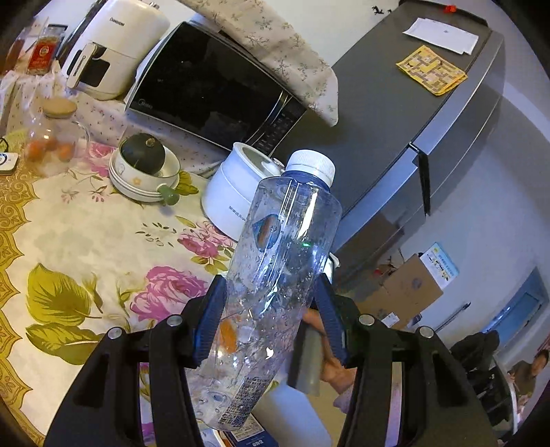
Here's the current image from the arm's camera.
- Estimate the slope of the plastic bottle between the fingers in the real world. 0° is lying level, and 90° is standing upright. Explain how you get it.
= Ends: upper x=312, y=150; lower x=216, y=428
Axis, lower to upper (right, down, forward): (0.31, -0.92, 0.22)
Up: (0.63, -0.67, -0.38)
Result: 48°
